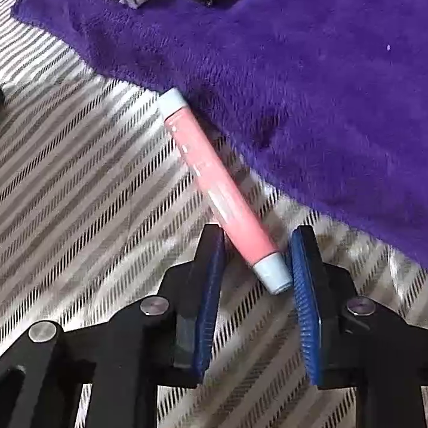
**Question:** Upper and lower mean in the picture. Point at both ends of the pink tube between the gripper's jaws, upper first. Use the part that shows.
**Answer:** (164, 93) and (284, 291)

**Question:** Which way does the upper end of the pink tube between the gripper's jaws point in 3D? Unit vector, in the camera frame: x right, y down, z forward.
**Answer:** [-0.50, -0.84, 0.20]

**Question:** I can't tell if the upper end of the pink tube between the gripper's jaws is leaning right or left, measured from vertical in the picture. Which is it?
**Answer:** Left.

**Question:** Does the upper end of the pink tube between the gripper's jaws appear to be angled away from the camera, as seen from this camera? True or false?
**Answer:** True.

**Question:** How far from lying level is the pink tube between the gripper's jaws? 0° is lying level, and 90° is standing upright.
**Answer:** 10 degrees.

